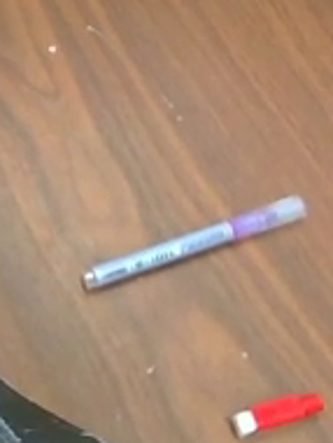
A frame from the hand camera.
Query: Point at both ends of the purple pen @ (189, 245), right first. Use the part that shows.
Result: (304, 204) and (83, 282)
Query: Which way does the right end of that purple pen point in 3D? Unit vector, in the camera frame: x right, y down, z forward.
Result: x=0.90, y=-0.35, z=0.25
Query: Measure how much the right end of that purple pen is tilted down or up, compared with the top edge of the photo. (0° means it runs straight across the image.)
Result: up by 19 deg
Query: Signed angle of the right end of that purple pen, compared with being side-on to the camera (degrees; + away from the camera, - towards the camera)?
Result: 15
